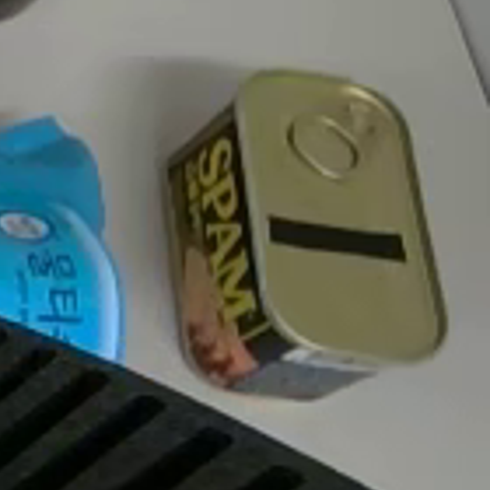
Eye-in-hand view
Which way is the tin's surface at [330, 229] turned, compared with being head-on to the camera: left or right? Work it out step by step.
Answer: Normal (right, down, forward): (0.49, -0.44, -0.75)
Result: Right.
